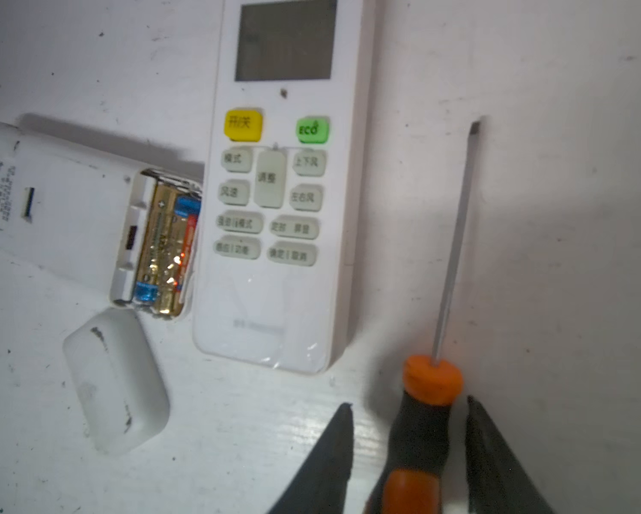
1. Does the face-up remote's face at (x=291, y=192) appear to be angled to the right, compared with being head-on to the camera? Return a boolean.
false
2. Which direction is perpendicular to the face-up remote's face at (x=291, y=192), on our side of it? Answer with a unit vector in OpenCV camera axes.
(-0.50, -0.01, -0.86)
